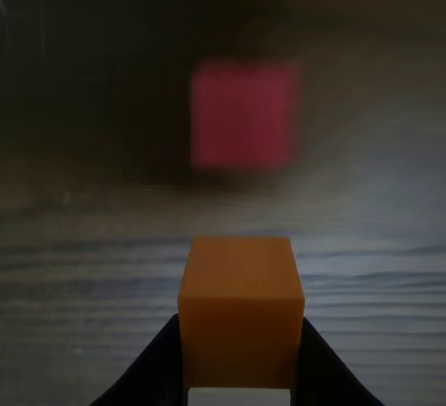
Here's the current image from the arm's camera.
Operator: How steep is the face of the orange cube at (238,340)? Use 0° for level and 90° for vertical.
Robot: 1 degree
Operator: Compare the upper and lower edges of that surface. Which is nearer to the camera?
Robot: the upper edge
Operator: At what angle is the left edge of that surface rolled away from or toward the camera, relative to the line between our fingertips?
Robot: toward the camera by 3 degrees
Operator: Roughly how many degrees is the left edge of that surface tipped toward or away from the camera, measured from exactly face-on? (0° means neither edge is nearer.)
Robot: 0 degrees
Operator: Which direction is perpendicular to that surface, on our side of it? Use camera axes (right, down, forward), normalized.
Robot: (-0.04, 0.28, -0.96)
